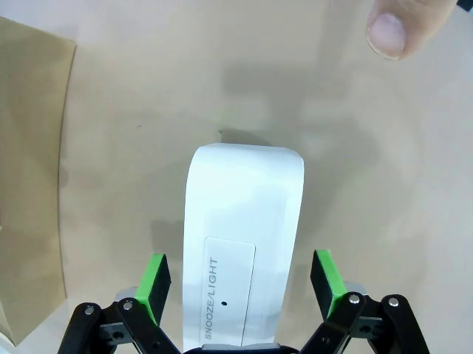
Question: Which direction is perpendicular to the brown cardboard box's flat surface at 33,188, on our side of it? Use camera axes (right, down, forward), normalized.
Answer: x=0.98, y=0.20, z=-0.06

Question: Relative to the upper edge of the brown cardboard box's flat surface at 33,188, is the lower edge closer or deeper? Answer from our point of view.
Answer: deeper

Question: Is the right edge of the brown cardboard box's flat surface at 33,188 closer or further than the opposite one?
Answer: further

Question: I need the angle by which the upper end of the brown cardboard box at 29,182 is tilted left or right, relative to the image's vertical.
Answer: right by 1°

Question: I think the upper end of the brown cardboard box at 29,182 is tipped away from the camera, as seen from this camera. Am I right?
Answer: no

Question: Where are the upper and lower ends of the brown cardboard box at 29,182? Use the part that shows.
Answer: 55,25 and 49,341

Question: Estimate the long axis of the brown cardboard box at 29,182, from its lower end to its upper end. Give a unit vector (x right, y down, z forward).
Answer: x=0.19, y=-0.97, z=-0.15

